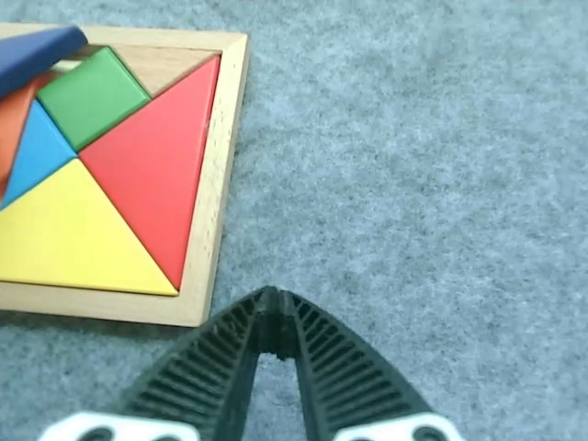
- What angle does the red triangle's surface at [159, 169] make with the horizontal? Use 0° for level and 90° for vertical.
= 1°
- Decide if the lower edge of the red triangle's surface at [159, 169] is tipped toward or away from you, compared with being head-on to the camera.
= toward
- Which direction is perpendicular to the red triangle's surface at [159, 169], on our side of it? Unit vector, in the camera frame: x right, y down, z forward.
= [-0.04, -0.28, -0.96]
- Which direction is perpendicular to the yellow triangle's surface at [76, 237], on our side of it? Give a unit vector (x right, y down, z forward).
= [-0.05, -0.27, -0.96]
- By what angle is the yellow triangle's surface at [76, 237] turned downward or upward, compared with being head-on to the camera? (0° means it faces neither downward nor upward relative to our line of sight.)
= up by 16°
